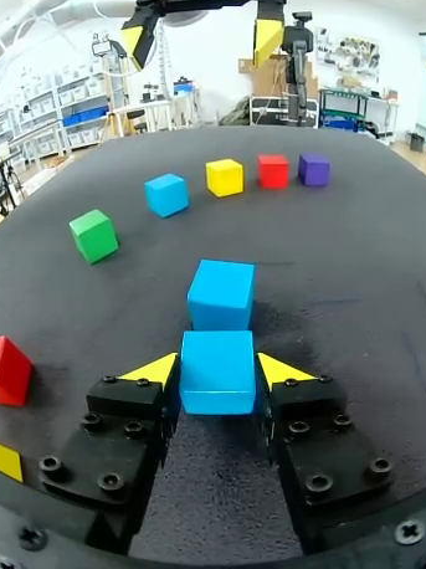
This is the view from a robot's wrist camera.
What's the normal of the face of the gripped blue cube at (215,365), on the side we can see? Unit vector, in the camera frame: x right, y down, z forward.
[-0.04, -0.74, -0.67]
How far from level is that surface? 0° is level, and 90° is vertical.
4°.
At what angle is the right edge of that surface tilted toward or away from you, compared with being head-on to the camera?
Toward me by 3°.
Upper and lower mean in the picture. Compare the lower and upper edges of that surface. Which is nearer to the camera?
The lower edge.
